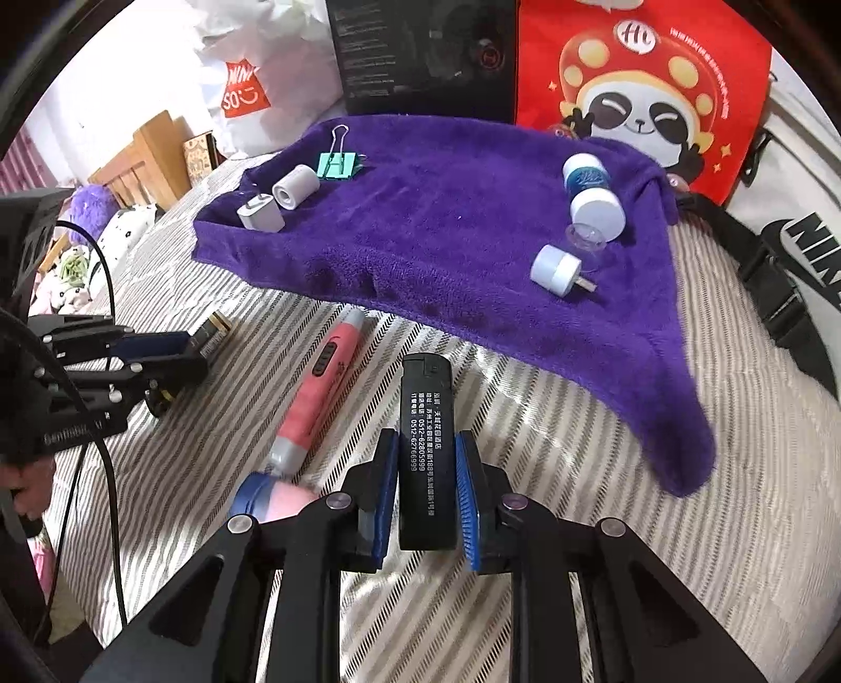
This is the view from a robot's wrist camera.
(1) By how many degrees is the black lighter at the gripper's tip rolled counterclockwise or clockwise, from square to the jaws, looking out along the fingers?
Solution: 0°
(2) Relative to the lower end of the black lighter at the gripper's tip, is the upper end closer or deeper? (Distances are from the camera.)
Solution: Deeper
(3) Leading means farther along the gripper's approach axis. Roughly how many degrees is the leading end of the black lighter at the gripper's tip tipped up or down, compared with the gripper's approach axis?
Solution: Up by 46°
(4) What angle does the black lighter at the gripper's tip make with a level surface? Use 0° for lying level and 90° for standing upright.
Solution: 1°
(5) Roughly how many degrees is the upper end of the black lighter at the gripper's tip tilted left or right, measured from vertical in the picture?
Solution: 0°
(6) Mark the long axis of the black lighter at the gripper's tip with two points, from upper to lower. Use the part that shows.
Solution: (426,353) and (427,551)
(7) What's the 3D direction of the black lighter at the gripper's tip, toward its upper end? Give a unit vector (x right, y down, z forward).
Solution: (0.01, -0.85, 0.53)
